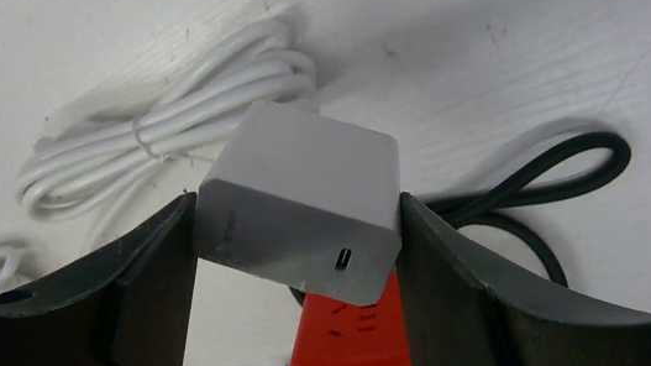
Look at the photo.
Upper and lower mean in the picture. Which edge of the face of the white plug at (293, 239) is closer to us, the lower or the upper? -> the upper edge
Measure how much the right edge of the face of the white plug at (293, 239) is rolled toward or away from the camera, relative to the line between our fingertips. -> toward the camera by 7 degrees
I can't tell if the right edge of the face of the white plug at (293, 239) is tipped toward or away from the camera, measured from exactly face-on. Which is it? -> toward the camera
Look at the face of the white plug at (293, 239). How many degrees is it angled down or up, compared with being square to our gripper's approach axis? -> up by 26 degrees
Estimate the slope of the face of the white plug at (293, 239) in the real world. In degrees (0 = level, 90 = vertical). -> 9 degrees
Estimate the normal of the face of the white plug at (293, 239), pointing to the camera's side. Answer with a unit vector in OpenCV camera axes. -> (-0.08, 0.48, -0.88)
